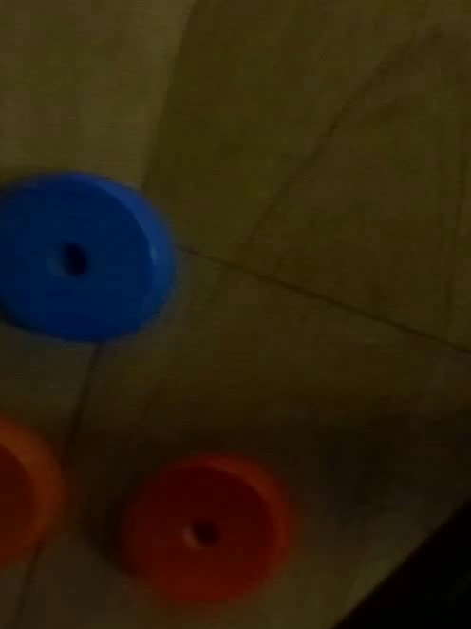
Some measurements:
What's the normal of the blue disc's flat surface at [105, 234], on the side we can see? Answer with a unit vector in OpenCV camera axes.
x=-0.36, y=0.16, z=-0.92
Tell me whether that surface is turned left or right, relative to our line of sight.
left
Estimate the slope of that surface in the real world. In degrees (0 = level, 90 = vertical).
0 degrees
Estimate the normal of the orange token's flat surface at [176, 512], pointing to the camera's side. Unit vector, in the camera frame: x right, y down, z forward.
x=-0.36, y=0.13, z=-0.92
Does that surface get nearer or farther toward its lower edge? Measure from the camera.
farther
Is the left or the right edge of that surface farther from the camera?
the left edge
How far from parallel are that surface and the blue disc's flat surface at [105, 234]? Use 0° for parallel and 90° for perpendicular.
2 degrees
